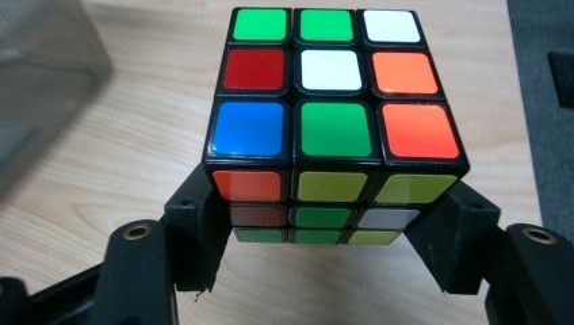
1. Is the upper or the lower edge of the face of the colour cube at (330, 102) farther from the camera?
The upper edge
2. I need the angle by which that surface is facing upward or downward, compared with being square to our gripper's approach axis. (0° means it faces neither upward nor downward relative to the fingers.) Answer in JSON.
{"direction": "up", "degrees": 42}
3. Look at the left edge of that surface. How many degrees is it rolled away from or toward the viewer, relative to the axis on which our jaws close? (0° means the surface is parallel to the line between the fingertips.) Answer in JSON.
{"direction": "away", "degrees": 1}
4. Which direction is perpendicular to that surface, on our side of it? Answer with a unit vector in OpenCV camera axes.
(-0.02, -0.43, -0.90)
